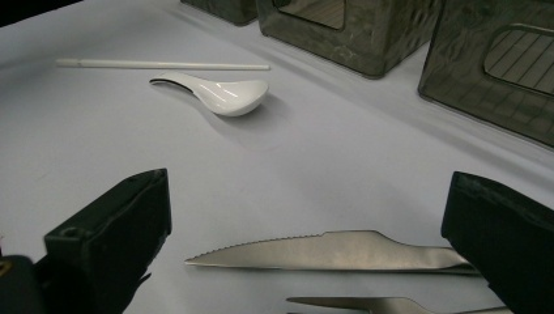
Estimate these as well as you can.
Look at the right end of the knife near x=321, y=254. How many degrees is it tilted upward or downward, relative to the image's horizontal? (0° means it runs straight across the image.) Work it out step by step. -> Ends: right x=474, y=254; left x=186, y=254
Result: 0 deg.
